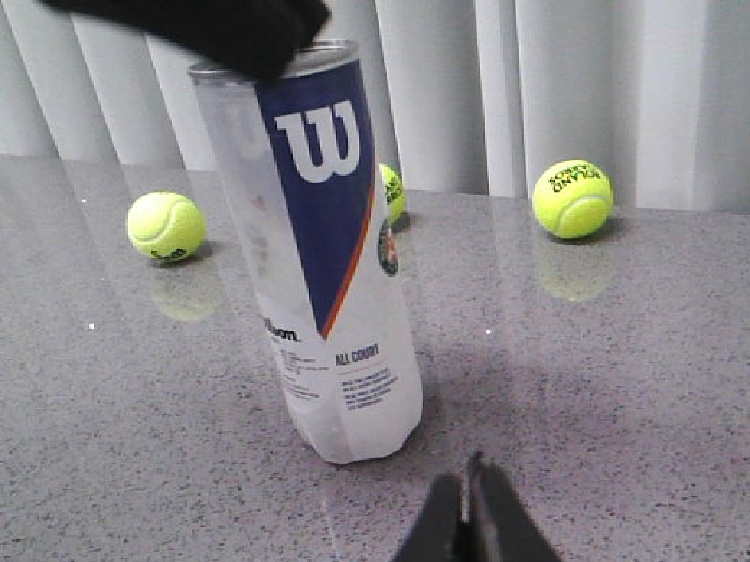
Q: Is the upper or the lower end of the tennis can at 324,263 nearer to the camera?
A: Upper.
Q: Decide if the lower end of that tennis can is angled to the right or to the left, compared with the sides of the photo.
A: Right.
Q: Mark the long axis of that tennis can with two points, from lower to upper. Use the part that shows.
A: 372,459 and 270,48
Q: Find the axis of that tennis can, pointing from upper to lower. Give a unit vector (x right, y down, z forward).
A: [0.17, 0.87, 0.46]
